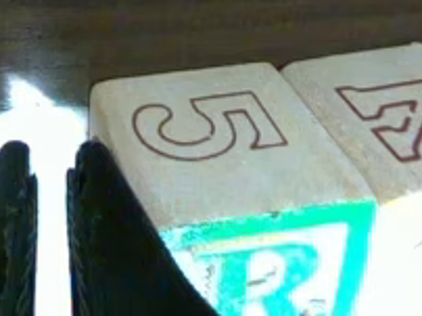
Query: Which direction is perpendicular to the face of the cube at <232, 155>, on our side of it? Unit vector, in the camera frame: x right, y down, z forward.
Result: (0.10, -0.73, -0.67)
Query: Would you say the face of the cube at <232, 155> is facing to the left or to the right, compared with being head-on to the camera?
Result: to the right
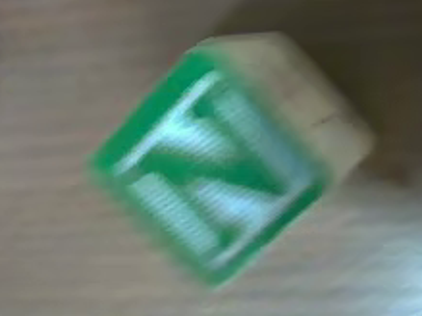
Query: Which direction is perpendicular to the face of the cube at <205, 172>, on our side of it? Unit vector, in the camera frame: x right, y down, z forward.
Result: (-0.41, 0.24, -0.88)
